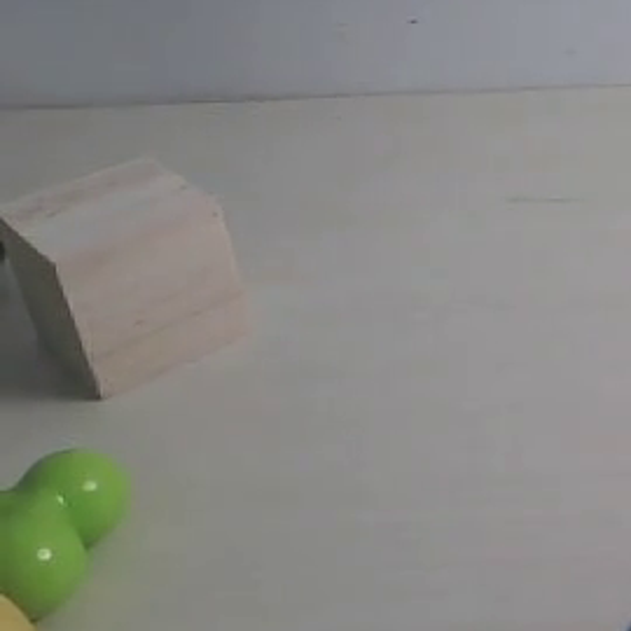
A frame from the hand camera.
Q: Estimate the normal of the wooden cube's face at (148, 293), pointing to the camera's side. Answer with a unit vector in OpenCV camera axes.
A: (0.52, 0.30, -0.80)
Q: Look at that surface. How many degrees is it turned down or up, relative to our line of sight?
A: Down by 19 degrees.
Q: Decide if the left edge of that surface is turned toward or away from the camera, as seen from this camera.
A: Toward.
